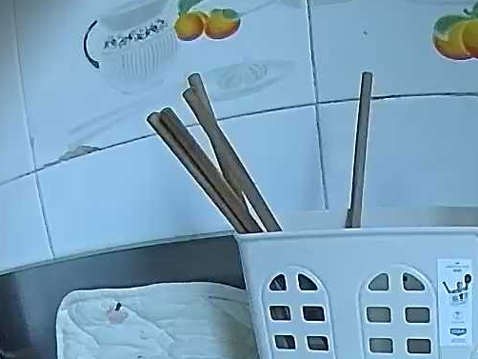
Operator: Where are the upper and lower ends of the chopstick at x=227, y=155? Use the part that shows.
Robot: x=183, y=78 and x=272, y=234
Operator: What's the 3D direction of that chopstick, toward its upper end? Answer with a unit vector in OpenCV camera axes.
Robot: x=-0.47, y=-0.84, z=-0.28
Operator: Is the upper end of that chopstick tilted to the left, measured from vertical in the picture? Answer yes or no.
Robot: Yes.
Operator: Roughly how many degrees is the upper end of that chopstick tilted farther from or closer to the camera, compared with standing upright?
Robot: Closer by 12 deg.
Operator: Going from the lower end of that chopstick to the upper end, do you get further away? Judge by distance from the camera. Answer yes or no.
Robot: No.
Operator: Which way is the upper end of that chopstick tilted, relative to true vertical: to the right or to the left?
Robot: Left.
